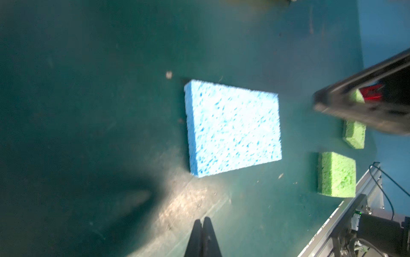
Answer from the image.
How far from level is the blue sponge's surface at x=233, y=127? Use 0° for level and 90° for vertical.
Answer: 2°
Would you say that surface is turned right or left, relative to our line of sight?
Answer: Right
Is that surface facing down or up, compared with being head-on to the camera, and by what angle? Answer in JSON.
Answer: {"direction": "up", "degrees": 7}
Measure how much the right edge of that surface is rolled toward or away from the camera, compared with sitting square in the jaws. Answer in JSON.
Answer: {"direction": "away", "degrees": 28}
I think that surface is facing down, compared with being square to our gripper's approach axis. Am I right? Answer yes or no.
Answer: No
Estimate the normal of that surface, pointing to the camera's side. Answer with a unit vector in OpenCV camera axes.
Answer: (0.49, -0.10, -0.87)
